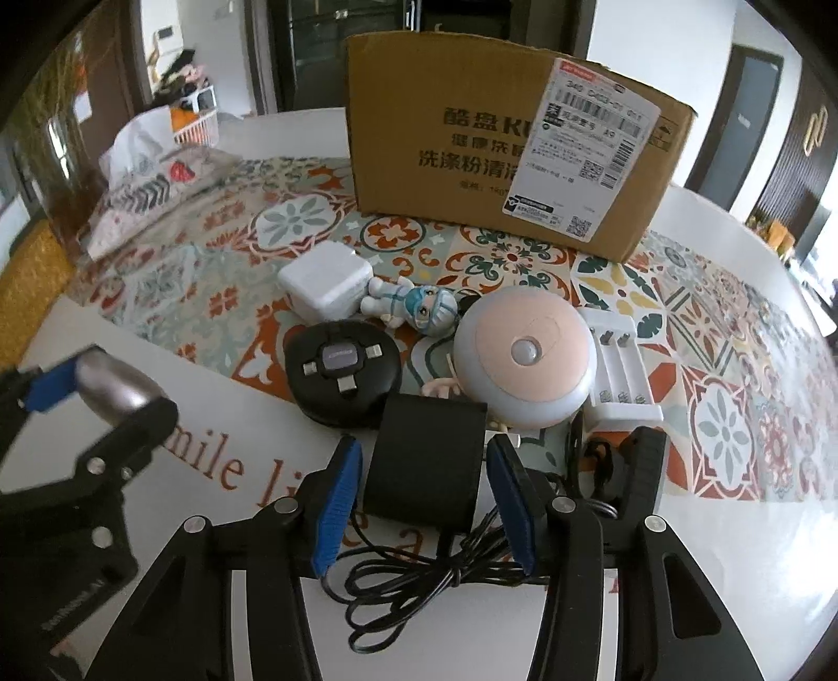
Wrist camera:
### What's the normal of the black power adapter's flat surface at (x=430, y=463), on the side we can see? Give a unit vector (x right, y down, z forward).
(-0.13, -0.52, -0.85)

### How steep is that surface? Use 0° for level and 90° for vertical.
10 degrees

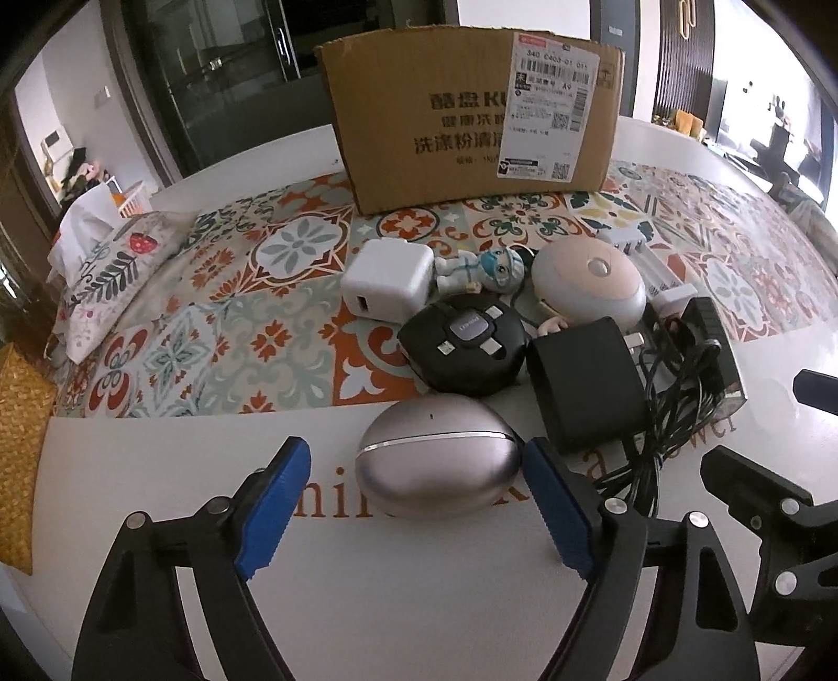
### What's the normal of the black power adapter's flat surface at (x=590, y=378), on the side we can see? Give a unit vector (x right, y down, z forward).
(-0.24, -0.43, -0.87)

